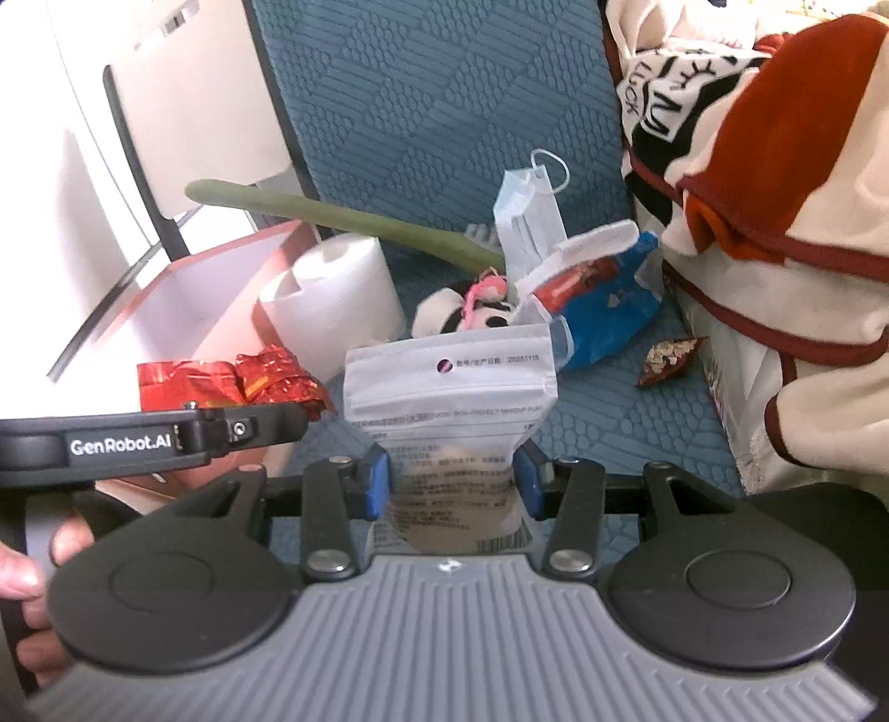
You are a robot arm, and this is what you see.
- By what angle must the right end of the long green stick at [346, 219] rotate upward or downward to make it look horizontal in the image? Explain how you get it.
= Ends: right [506, 263]; left [185, 186]
Result: Turn it 14 deg upward
